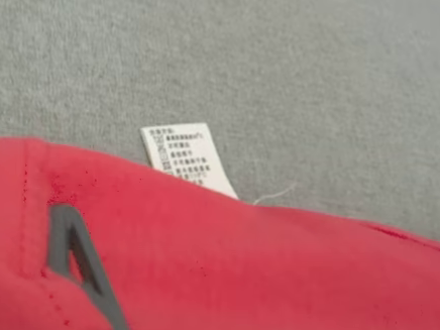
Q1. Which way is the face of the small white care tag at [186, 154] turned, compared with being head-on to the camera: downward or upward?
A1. Upward

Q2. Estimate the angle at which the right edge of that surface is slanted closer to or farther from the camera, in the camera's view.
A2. Farther from the camera by 40 degrees

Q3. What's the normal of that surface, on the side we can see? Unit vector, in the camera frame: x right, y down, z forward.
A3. [0.63, -0.38, -0.67]

